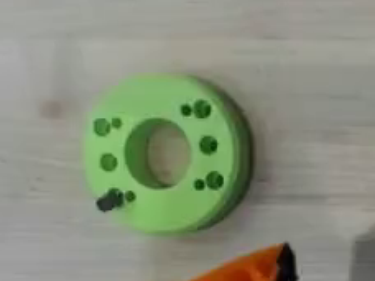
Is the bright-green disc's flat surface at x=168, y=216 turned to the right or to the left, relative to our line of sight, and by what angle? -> 28 degrees left
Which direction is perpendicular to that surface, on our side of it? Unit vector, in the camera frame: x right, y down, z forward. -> [-0.45, -0.07, -0.89]
